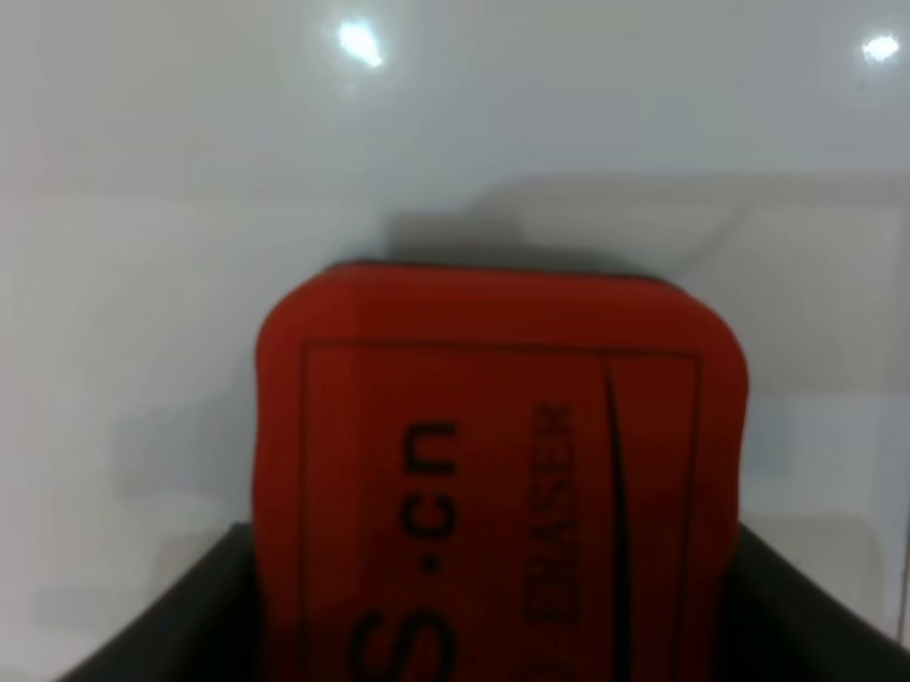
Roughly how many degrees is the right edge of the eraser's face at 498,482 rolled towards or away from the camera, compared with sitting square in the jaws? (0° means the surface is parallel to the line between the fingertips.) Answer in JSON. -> {"direction": "none", "degrees": 0}
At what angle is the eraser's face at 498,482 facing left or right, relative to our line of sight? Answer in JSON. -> {"direction": "right", "degrees": 4}
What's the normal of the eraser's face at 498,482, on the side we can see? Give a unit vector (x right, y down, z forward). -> x=0.02, y=0.05, z=-1.00
